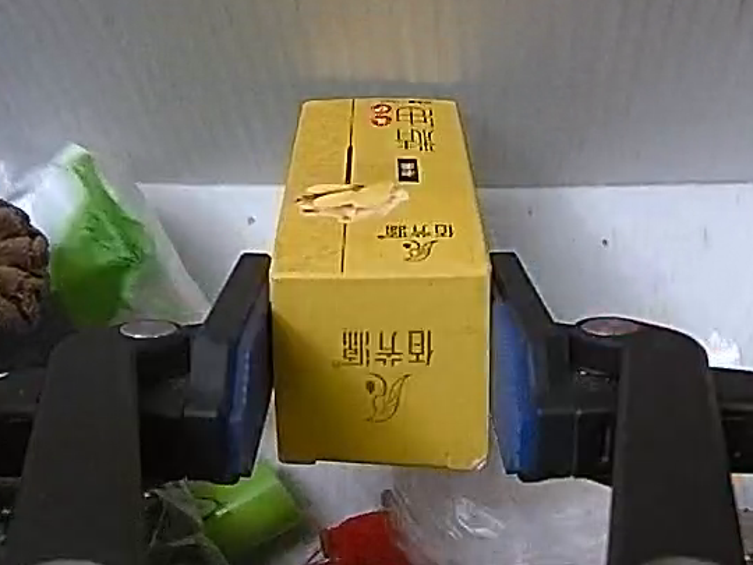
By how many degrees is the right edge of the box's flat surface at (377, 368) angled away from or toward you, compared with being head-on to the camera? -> 3° toward
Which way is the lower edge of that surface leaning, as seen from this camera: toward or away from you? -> Away
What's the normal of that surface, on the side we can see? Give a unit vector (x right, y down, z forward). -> (-0.05, 0.31, -0.95)
